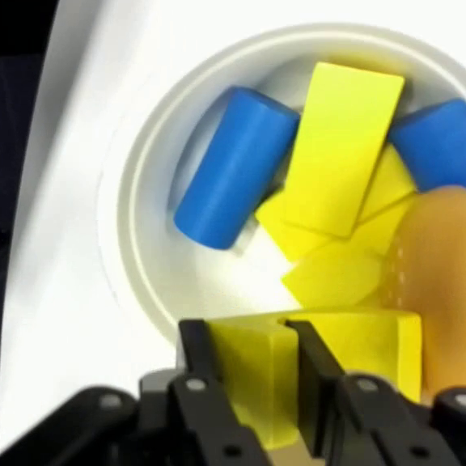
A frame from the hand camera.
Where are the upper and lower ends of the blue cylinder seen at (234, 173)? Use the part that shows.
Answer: (273, 99) and (197, 242)
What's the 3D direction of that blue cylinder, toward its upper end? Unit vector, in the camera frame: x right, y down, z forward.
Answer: x=0.44, y=-0.80, z=-0.41
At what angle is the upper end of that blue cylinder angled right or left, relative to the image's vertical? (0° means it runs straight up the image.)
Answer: right by 28 deg
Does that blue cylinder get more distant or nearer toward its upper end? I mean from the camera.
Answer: nearer
